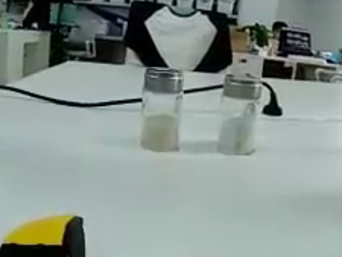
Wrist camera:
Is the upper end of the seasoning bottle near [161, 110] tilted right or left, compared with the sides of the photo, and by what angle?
6° right
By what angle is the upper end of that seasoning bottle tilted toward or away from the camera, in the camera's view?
11° toward the camera
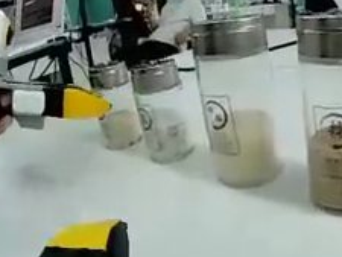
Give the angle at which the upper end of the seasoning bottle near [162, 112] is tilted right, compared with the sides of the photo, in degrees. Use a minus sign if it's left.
-10
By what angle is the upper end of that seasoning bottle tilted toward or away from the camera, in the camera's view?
18° toward the camera
